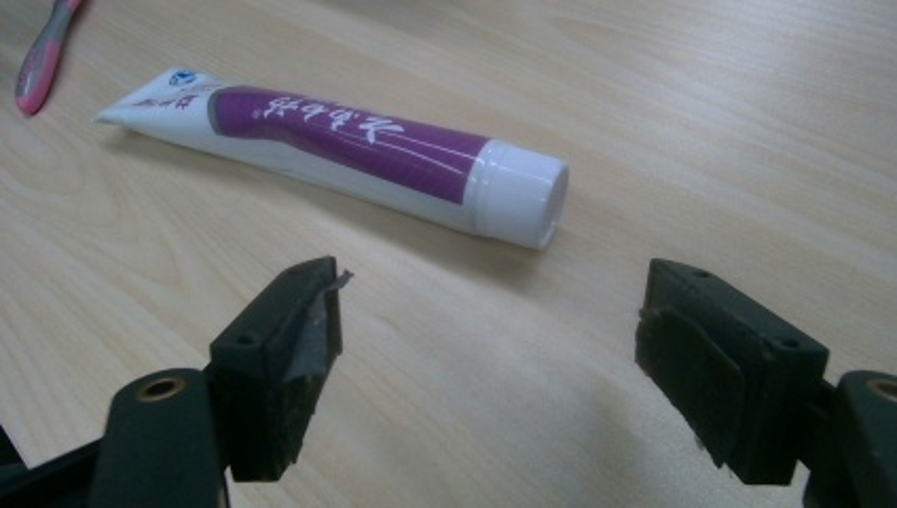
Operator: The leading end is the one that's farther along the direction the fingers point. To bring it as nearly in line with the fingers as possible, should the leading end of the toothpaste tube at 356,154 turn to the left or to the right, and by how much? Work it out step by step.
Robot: Ends: left 100,85; right 561,209
Axis, right to left (right, down, forward): [-0.88, -0.30, 0.37]
Fingers: [-0.01, -0.31, 0.95]
Result: Turn it 63° right
